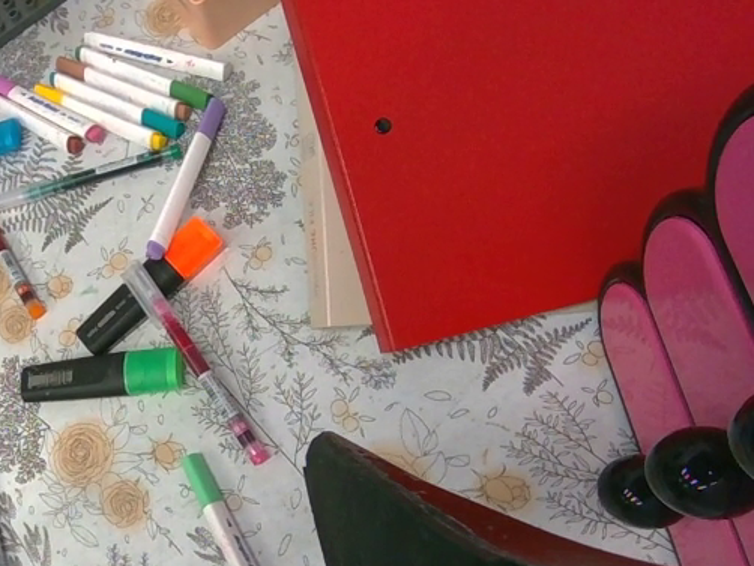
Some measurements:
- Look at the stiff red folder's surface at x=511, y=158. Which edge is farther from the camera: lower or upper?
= the upper edge
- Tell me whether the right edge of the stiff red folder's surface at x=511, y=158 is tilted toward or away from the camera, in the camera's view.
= away from the camera
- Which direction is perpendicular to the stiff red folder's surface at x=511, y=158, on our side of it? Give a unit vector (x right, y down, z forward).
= x=0.21, y=-0.09, z=-0.97
